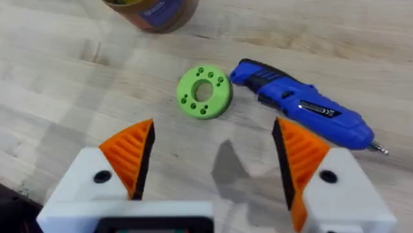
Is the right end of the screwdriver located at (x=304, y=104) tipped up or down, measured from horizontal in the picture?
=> down
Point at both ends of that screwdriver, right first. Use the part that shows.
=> (x=387, y=155) and (x=237, y=62)
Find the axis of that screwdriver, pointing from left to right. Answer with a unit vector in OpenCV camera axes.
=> x=0.74, y=0.57, z=-0.37
